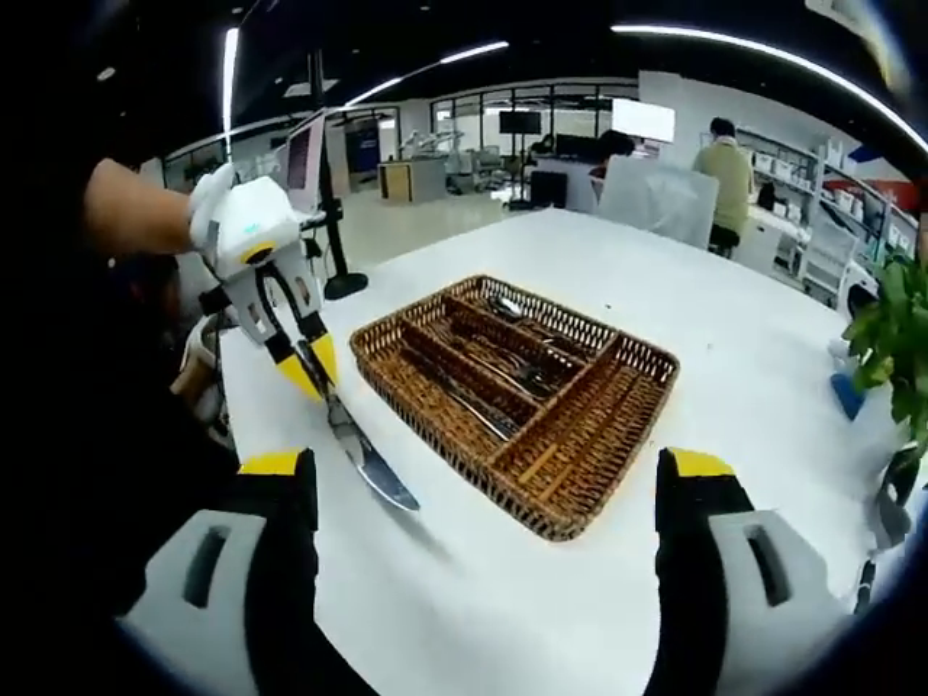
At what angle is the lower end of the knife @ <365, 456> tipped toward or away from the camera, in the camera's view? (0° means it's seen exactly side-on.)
40° toward the camera.
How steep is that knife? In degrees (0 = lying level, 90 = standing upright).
1°.
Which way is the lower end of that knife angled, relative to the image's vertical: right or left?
Right.
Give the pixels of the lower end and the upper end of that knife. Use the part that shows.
<412, 514> and <324, 395>
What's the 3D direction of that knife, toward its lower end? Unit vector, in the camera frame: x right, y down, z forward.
[0.67, 0.42, -0.62]
